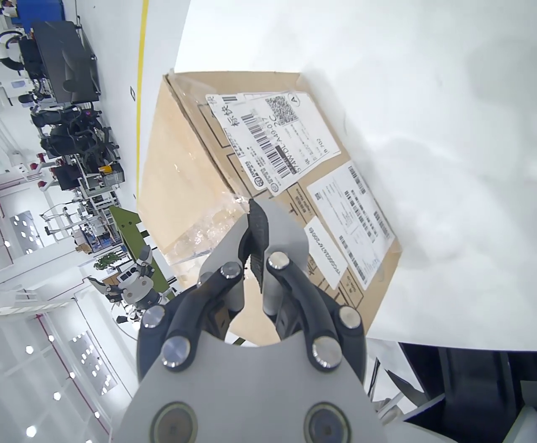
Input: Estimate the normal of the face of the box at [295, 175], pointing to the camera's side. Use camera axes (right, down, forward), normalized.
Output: x=0.51, y=-0.26, z=-0.82
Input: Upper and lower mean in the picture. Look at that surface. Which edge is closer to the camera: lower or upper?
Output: Lower
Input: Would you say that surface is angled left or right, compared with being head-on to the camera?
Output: Right
